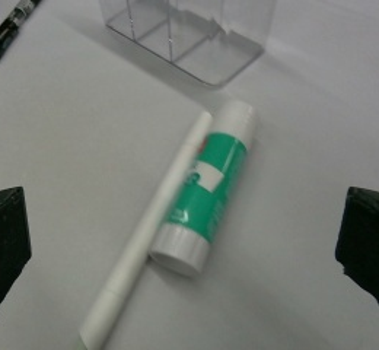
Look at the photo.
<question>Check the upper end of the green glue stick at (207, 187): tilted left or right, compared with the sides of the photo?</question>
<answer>Right.</answer>
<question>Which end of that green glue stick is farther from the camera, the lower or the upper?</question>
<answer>The upper end.</answer>
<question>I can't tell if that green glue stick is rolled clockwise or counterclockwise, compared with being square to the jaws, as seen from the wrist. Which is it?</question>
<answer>Clockwise.</answer>
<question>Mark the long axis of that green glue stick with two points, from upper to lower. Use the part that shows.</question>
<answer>(245, 103) and (170, 269)</answer>
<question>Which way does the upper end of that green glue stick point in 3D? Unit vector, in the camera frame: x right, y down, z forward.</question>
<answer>x=0.39, y=-0.79, z=0.47</answer>
